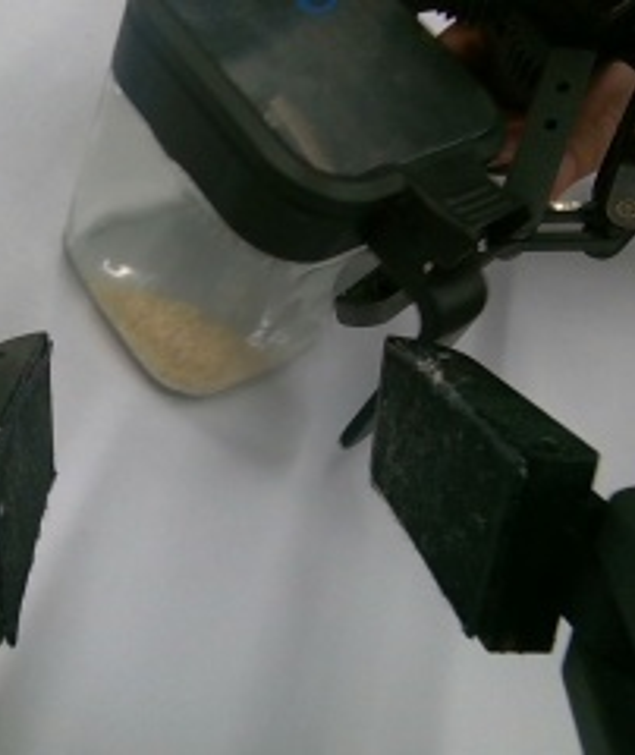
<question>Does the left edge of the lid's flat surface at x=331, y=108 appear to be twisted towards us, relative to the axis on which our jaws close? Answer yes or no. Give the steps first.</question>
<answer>Normal (right, down, forward): [0.46, -0.45, -0.77]
Line between the fingertips: [0.97, 0.00, 0.24]
Result: Yes</answer>
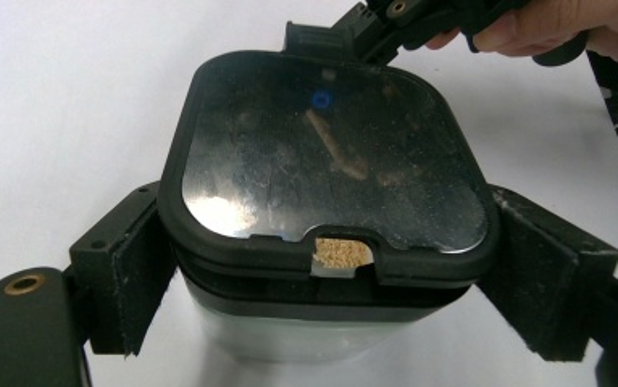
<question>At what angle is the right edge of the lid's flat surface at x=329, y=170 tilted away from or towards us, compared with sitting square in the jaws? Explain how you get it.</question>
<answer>Normal (right, down, forward): [0.16, -0.55, -0.82]
Line between the fingertips: [1.00, 0.00, 0.08]
Result: 6 degrees away from us</answer>
